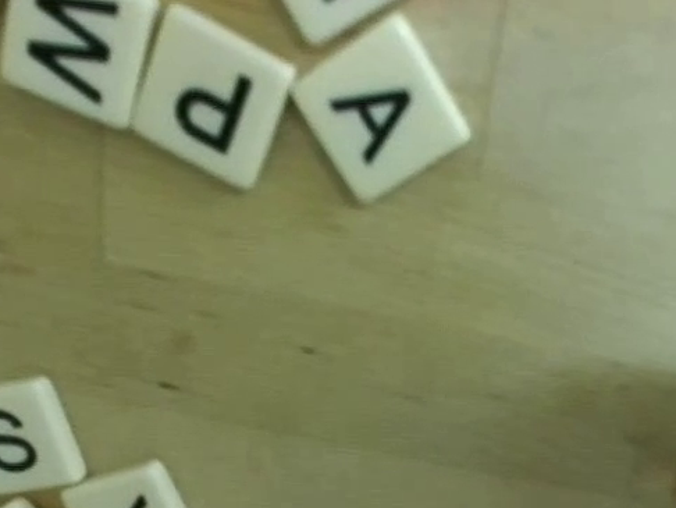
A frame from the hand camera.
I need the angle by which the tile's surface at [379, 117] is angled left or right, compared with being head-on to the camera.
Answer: left by 11 deg
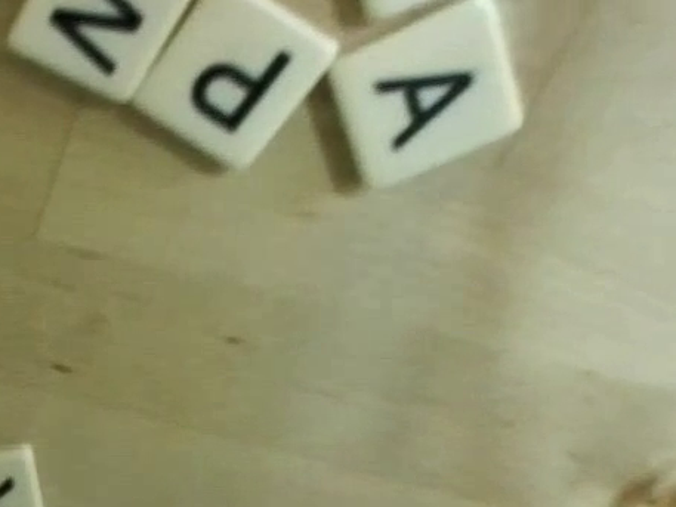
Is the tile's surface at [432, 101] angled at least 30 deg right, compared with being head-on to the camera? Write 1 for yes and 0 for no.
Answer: 0
